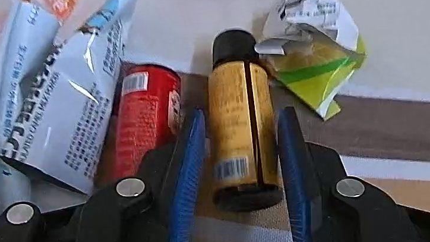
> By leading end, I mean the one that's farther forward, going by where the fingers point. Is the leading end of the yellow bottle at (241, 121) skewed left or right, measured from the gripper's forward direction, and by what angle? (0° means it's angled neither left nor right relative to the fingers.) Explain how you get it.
Ends: upper (233, 29); lower (249, 212)
Axis, lower to upper (right, down, forward): [-0.03, -0.88, 0.48]
Fingers: [0.07, -0.49, 0.87]
Result: 5 degrees left
